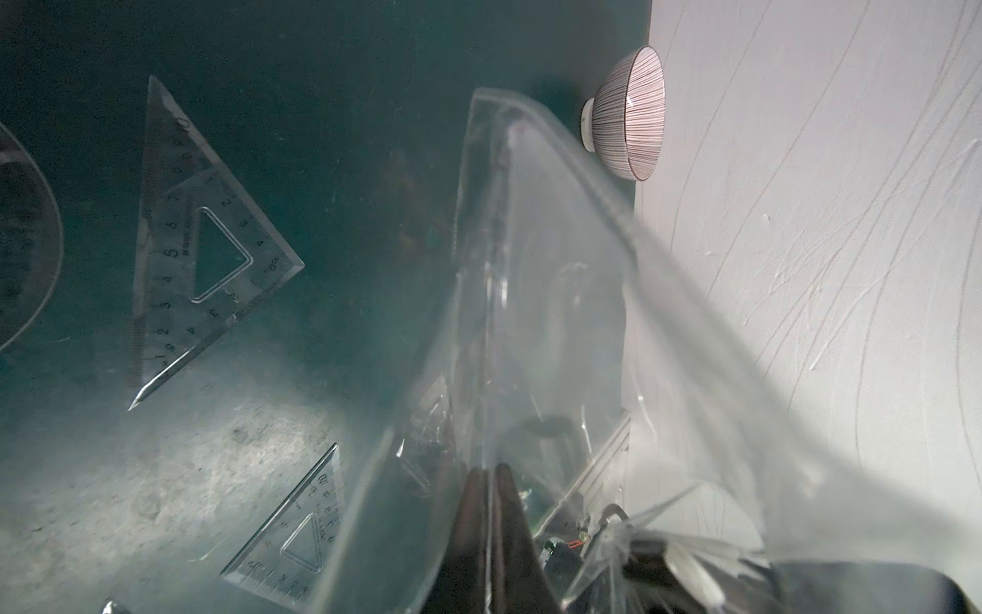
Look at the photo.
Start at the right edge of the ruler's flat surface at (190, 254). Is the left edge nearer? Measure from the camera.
yes
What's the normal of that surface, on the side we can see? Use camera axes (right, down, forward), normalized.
(0.76, 0.17, -0.63)
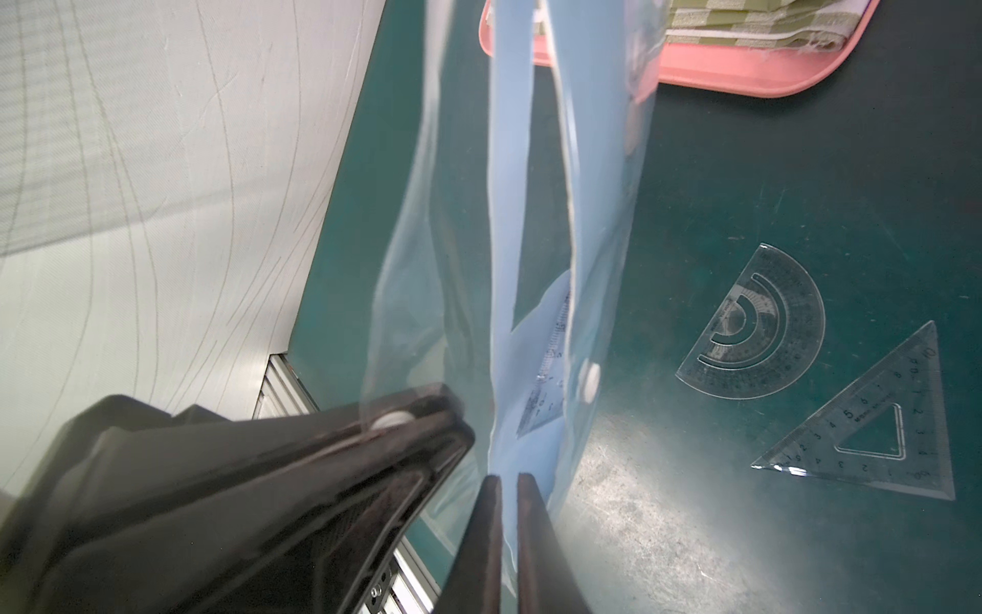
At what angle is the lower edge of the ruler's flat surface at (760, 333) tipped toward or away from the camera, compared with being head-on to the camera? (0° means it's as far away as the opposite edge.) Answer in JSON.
{"direction": "none", "degrees": 0}
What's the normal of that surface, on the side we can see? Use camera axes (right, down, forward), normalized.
(-0.59, -0.06, -0.81)
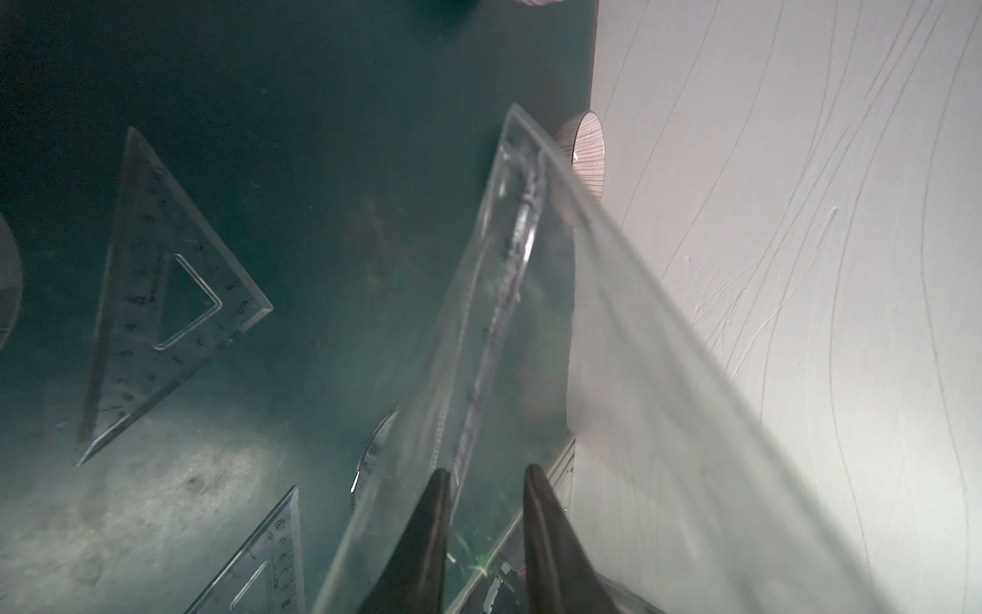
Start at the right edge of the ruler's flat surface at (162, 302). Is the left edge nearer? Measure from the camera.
yes
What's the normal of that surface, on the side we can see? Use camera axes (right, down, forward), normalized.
(0.84, 0.15, -0.52)
